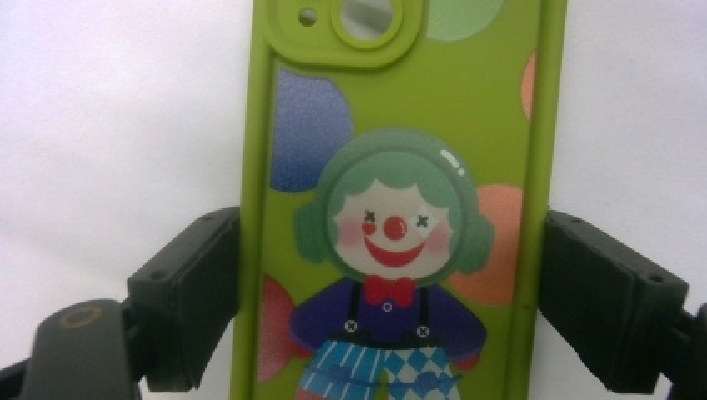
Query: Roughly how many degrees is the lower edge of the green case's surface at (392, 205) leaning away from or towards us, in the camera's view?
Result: away from us by 4°
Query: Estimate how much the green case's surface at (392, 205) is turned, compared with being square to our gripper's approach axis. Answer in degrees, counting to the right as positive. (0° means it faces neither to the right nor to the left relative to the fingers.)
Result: -2
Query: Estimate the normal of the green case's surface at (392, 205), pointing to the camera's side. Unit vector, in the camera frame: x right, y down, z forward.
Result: x=-0.03, y=0.06, z=-1.00
